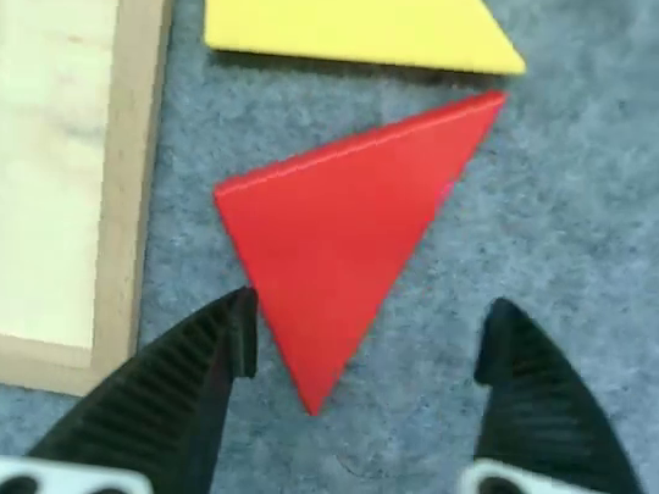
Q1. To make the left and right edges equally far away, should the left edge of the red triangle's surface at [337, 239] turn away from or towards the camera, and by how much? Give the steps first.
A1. Normal (right, down, forward): (0.05, 0.41, -0.91)
Result: Turn it away from the camera by 4 degrees.

